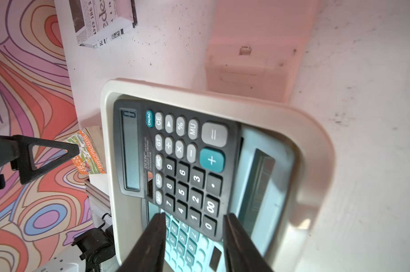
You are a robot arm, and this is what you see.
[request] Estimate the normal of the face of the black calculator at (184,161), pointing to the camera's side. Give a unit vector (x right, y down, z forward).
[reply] x=-0.49, y=0.21, z=-0.85
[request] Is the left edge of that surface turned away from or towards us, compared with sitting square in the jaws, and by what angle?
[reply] 32° away.
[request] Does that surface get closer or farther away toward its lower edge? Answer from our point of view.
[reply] Farther away.
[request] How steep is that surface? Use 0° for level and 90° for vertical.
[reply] 1°.
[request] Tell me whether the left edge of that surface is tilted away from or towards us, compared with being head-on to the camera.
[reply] Away.
